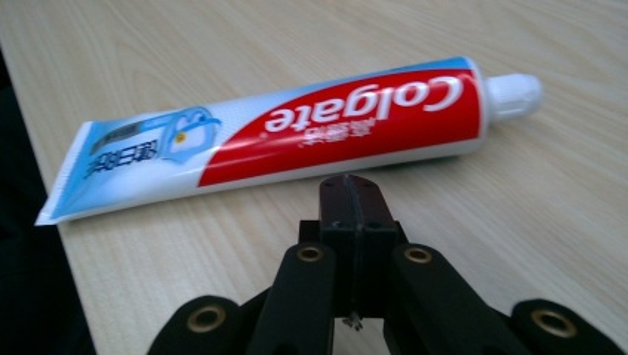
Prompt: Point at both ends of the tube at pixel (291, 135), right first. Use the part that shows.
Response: (541, 91) and (23, 183)

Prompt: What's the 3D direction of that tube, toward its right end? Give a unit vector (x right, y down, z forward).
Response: (0.97, -0.15, -0.18)

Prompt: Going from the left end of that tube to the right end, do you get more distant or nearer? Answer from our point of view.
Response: Nearer

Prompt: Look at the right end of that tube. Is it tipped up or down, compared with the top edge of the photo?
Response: Up

